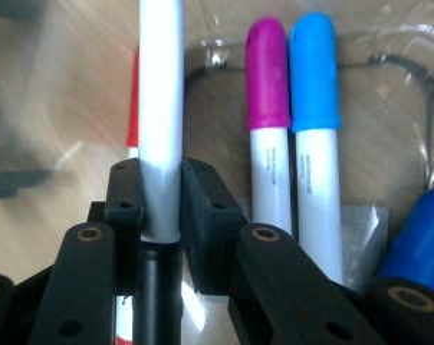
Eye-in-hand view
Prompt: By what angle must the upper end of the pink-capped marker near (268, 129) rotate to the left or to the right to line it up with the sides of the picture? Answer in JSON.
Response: {"turn": "right", "degrees": 2}

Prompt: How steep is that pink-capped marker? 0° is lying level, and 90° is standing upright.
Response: 2 deg.

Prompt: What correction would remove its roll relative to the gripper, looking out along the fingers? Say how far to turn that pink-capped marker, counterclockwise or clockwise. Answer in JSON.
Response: {"turn": "CW", "degrees": 1}

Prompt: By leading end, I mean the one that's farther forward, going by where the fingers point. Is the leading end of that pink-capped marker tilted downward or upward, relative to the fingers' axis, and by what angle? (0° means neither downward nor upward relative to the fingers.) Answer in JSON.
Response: {"direction": "up", "degrees": 69}

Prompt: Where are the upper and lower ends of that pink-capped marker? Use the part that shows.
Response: (265, 18) and (271, 232)

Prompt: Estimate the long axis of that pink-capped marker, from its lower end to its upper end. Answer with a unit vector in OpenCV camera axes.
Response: [-0.02, -1.00, 0.05]

